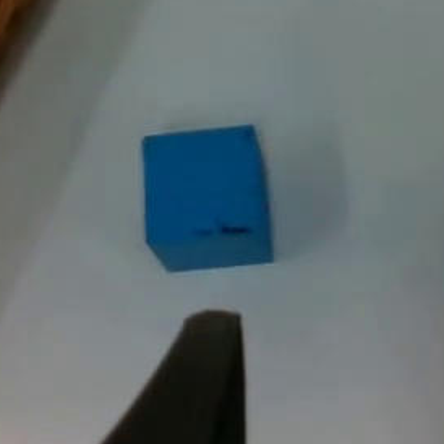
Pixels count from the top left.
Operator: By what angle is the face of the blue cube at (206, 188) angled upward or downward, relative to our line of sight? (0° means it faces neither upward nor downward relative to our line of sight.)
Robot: 22° upward
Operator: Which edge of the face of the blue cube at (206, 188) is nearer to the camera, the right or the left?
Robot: The right edge
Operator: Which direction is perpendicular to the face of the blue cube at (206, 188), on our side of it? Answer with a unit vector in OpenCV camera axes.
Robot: (-0.15, -0.34, -0.93)
